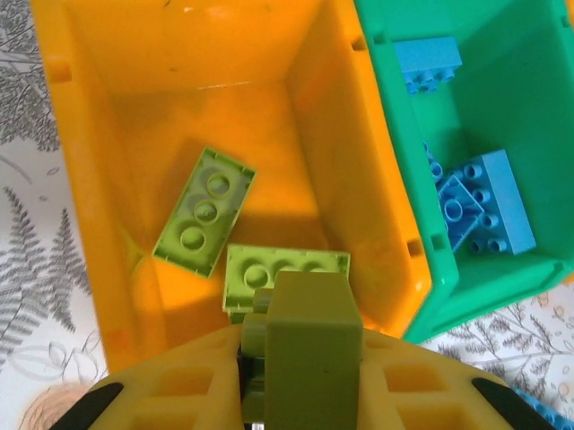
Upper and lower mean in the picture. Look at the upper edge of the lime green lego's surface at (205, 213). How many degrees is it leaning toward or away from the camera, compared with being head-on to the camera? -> 9 degrees away from the camera
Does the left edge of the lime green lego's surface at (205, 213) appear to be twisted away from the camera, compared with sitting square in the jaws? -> nope
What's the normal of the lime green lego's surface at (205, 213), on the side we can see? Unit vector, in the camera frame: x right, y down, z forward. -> [0.20, -0.16, -0.97]
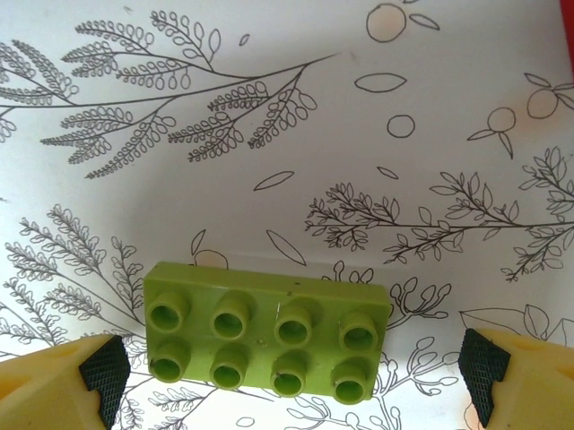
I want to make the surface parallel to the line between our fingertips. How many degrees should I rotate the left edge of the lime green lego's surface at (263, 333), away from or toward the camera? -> turn it 2 degrees toward the camera
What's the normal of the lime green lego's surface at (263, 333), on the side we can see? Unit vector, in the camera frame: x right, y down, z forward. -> [-0.04, 0.29, -0.96]
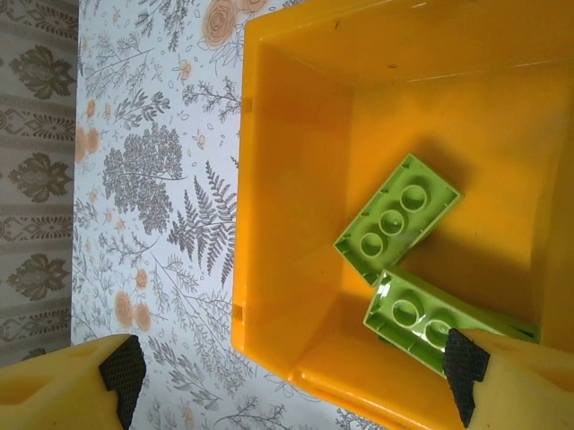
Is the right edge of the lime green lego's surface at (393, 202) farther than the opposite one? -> nope
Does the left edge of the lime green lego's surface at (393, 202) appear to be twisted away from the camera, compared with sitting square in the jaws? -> yep
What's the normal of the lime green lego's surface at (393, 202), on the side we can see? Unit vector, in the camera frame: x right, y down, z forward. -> [-0.64, 0.04, -0.77]
